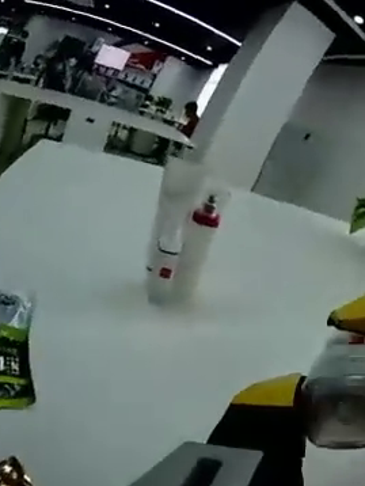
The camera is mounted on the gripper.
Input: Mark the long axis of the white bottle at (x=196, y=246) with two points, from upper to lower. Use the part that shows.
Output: (x=214, y=194) and (x=181, y=299)
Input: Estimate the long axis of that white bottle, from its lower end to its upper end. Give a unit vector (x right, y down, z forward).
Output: (0.28, -0.90, -0.33)
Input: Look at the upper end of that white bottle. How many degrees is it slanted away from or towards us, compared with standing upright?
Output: Away by 4°
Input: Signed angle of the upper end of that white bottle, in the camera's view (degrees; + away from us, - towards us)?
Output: -20
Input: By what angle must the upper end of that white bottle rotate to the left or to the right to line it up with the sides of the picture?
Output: Turn it left by 17°
